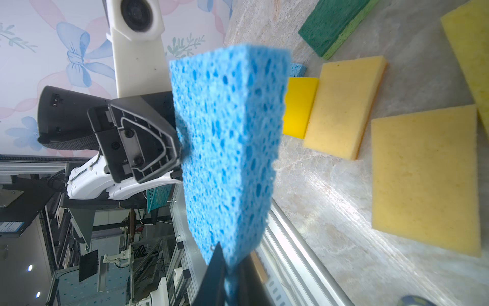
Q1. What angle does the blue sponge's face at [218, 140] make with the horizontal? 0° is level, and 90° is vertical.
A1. 14°.

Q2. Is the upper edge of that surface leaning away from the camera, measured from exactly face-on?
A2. No.

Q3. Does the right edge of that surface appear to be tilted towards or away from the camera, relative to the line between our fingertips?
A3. Towards the camera.

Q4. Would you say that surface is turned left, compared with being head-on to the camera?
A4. Yes.

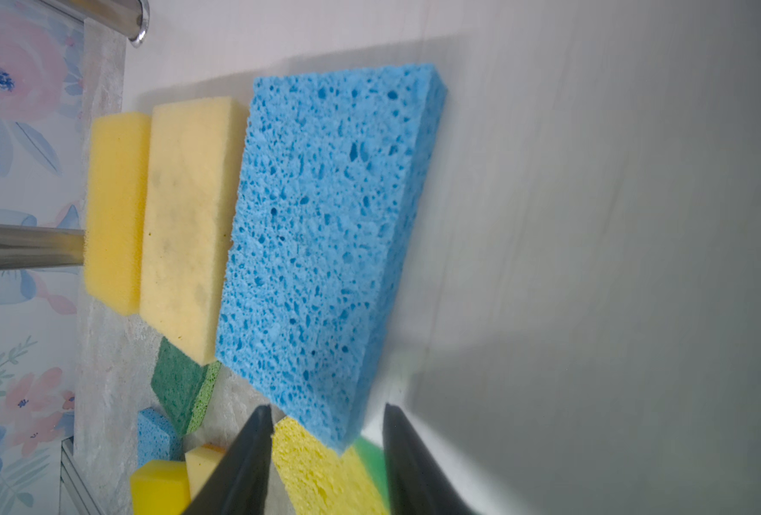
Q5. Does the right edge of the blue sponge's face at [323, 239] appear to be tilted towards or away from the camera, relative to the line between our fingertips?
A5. Towards the camera.

